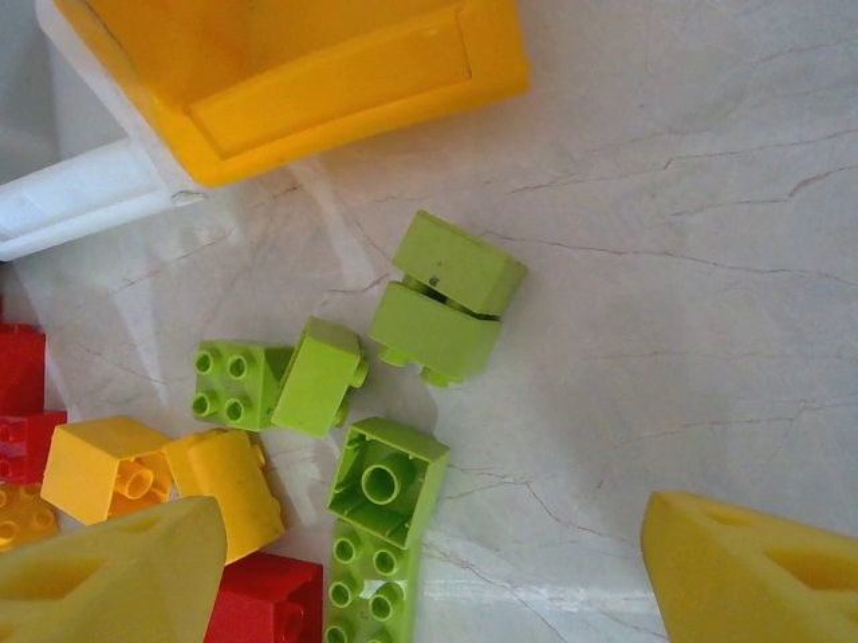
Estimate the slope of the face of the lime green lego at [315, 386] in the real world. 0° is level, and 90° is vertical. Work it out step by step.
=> Normal (right, down, forward): [0.17, 0.25, -0.95]
Up: [-0.35, -0.02, -0.94]
Result: 34 degrees
